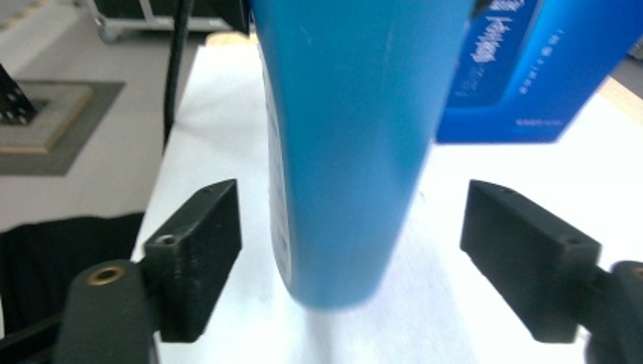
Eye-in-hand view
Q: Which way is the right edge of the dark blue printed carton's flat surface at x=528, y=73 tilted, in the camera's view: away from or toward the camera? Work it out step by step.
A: Normal (right, down, forward): (0.08, 0.75, -0.65)
Result: away from the camera
